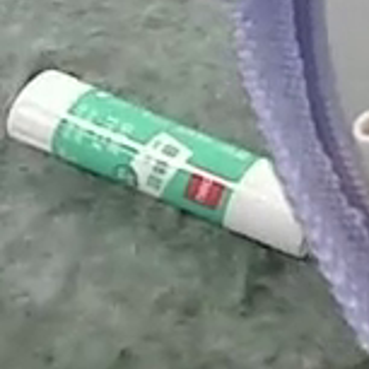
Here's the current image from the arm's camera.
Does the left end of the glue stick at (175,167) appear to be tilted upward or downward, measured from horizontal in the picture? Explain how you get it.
Ends: left (17,93); right (320,232)
Result: up
